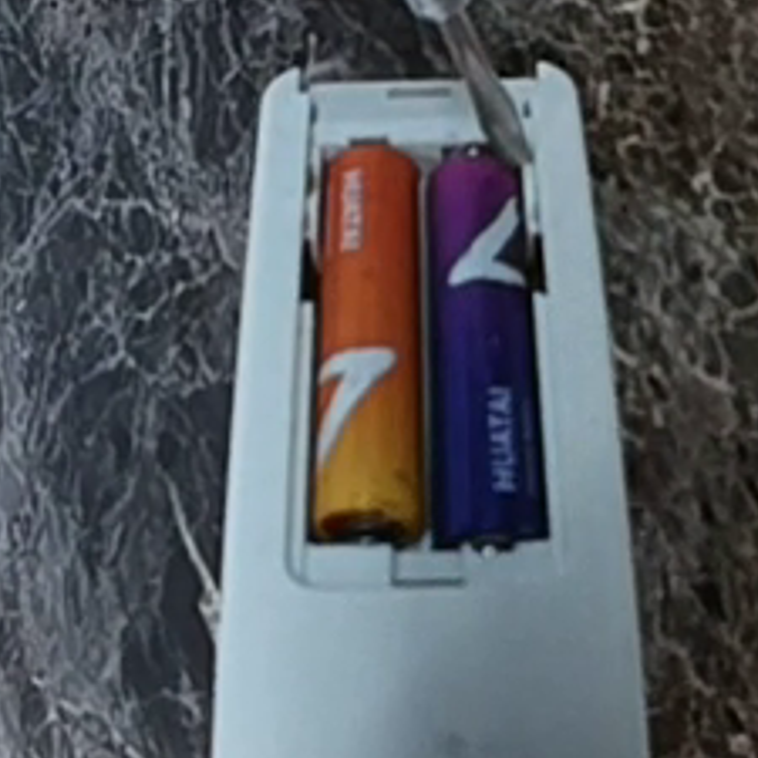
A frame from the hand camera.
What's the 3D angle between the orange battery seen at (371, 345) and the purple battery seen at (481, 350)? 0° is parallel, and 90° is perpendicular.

1 degree.

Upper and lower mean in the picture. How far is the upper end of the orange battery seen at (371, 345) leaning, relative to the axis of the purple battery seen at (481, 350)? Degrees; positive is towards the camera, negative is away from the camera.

-1

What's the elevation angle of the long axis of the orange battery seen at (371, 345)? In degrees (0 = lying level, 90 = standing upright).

26 degrees.

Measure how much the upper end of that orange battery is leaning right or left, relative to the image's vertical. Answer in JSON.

{"direction": "right", "degrees": 1}

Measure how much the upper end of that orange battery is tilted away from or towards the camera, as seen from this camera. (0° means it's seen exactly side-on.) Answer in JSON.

{"direction": "away", "degrees": 33}

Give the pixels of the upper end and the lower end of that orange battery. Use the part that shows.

(374, 146) and (368, 543)

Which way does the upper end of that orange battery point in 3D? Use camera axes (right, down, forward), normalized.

x=0.01, y=-0.86, z=0.50

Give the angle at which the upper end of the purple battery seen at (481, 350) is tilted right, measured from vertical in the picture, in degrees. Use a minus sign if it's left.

-4

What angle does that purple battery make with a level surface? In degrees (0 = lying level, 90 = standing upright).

25 degrees.

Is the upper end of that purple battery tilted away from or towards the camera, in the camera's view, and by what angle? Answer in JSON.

{"direction": "away", "degrees": 32}

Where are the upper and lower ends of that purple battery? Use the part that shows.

(467, 152) and (494, 547)

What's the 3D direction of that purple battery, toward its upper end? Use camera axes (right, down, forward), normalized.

x=-0.01, y=-0.87, z=0.50

